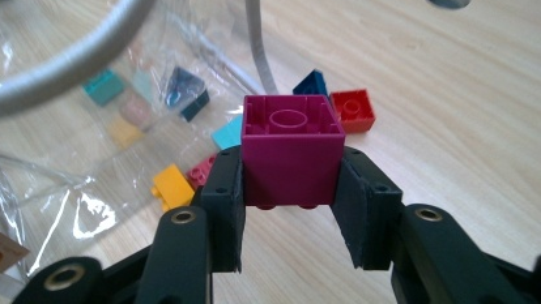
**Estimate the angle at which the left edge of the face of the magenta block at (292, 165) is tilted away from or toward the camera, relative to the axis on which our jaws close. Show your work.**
Normal (right, down, forward): x=0.01, y=0.48, z=-0.88
Line between the fingertips: x=1.00, y=0.00, z=0.03
Result: Away by 1 degree

